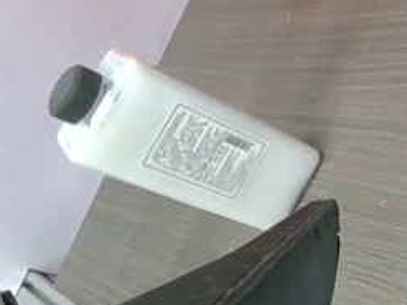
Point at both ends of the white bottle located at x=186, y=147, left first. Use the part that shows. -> x=52, y=92 and x=303, y=195
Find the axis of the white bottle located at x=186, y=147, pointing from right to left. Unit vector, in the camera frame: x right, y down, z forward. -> (-0.83, -0.37, -0.42)
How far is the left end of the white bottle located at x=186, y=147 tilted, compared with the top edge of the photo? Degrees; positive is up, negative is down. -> 22
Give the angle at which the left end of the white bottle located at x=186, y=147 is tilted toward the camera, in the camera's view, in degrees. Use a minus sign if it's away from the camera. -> 25
